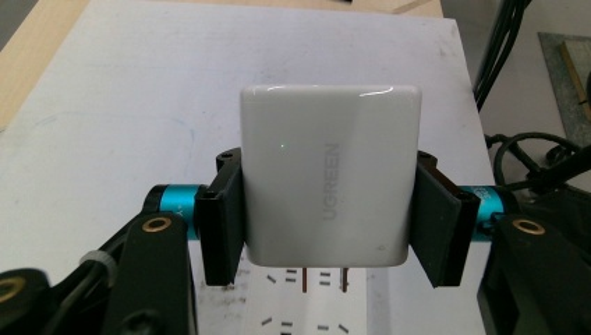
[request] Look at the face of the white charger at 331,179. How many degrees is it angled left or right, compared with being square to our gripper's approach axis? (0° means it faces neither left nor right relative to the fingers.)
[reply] 2° left.
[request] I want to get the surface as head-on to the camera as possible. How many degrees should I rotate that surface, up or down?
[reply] Turn it 16° up.
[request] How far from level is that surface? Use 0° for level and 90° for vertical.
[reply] 41°.
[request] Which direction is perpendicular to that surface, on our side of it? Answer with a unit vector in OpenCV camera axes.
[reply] [-0.03, 0.23, -0.97]
